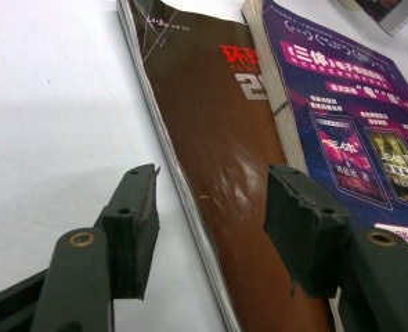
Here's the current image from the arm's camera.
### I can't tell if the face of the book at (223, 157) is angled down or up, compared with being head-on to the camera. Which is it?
up

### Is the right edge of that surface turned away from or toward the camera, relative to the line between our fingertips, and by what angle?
23° away

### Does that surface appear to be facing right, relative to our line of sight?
yes

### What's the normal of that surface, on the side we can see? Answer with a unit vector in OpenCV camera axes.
[0.43, -0.50, -0.75]

